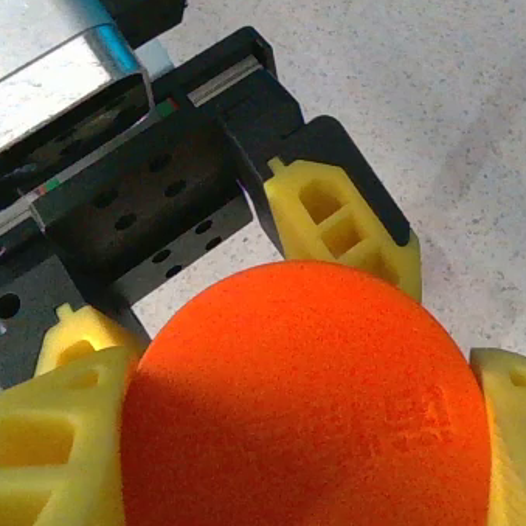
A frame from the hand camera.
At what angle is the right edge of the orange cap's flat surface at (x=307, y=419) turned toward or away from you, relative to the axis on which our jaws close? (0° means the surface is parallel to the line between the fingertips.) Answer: 0 degrees
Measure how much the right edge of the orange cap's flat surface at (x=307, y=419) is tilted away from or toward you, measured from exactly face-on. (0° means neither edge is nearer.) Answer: 0 degrees
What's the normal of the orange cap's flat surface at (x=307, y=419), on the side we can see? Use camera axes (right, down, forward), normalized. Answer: [-0.08, -0.29, -0.96]
